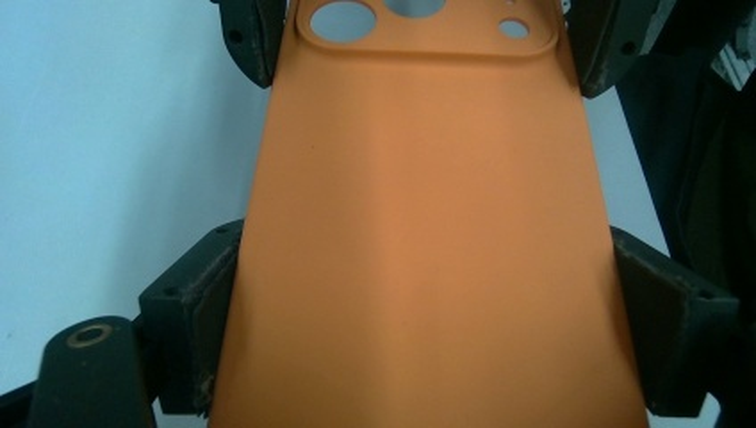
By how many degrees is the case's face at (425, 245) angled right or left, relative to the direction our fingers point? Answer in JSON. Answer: {"direction": "right", "degrees": 1}
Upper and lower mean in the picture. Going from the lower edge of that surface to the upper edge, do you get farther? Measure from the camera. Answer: yes
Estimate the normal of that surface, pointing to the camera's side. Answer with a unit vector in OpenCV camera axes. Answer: x=0.01, y=-0.40, z=-0.92
